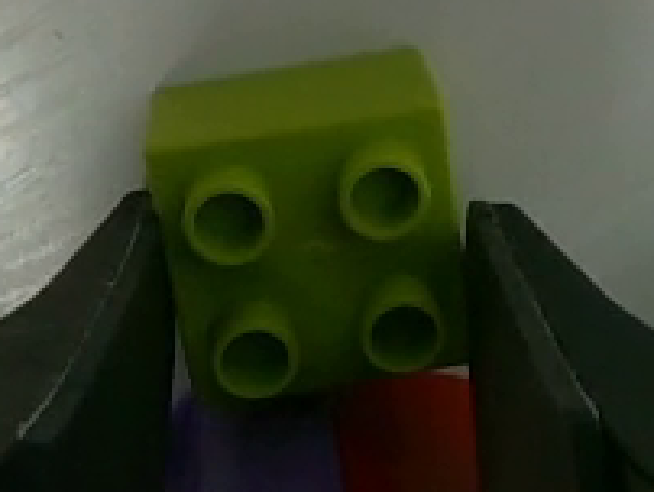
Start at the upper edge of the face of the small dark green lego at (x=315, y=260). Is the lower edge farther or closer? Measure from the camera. Farther
